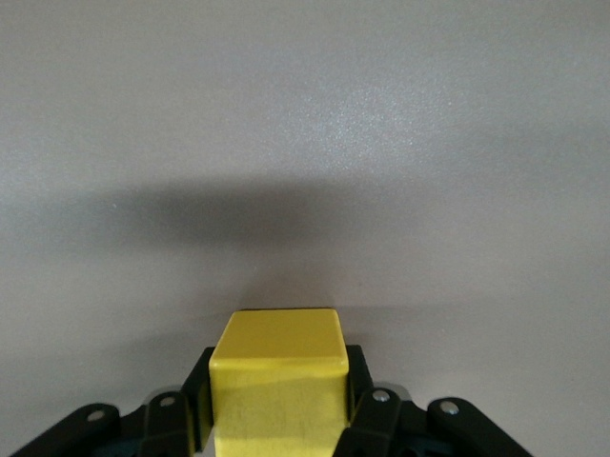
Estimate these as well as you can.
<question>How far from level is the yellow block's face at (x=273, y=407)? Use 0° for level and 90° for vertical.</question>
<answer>4 deg.</answer>
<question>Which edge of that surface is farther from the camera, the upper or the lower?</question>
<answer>Lower.</answer>
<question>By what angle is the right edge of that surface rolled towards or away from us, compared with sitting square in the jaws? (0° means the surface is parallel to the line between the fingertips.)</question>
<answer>Towards by 1 deg.</answer>
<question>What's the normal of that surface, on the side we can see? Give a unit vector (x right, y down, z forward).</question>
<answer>x=-0.02, y=0.10, z=-0.99</answer>
